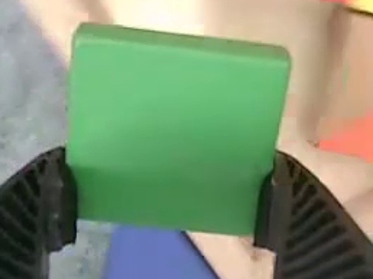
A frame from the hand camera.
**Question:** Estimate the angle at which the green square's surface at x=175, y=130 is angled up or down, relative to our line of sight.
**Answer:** 28 deg down

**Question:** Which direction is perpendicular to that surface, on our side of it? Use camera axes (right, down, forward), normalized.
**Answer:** x=-0.02, y=0.48, z=-0.88

